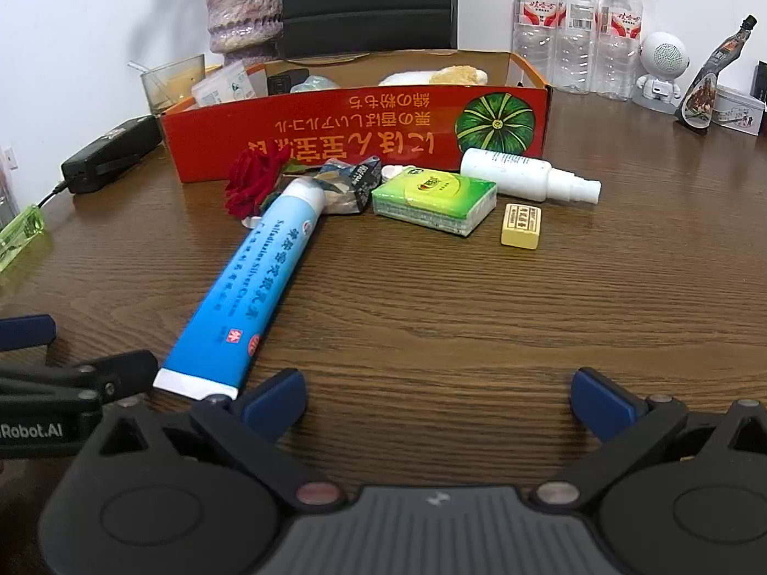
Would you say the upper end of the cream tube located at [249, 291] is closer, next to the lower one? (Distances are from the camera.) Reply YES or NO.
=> NO
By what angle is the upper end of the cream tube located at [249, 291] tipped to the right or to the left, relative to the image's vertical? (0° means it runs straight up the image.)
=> 29 degrees right
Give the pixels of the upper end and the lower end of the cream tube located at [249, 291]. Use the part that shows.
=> [319, 179] and [189, 409]
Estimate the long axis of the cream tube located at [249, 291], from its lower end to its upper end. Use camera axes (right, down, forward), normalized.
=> [0.25, -0.74, 0.63]
